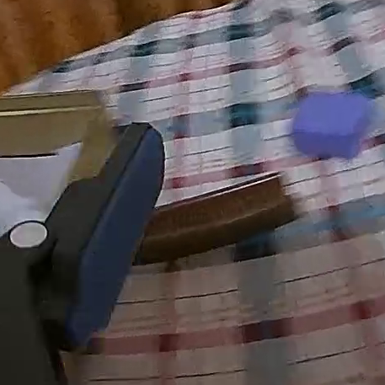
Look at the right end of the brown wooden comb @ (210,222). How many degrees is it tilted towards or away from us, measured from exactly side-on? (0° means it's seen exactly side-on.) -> 1° towards us.
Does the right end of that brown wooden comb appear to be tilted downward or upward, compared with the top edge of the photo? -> Upward.
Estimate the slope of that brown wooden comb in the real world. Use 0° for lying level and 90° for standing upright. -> 1°.
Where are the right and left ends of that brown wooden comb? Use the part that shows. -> (289,192) and (130,249)
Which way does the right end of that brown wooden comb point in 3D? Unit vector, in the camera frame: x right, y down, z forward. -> x=0.94, y=-0.35, z=-0.02
